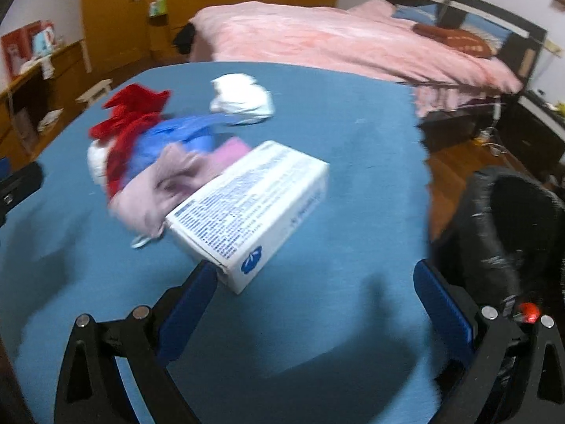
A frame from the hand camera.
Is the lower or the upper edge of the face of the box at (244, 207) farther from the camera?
the upper edge
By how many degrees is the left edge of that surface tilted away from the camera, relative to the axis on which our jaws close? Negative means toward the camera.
-7
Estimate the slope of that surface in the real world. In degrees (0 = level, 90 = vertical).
3°
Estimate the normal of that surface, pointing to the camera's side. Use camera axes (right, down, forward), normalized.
(0.02, -0.63, -0.77)
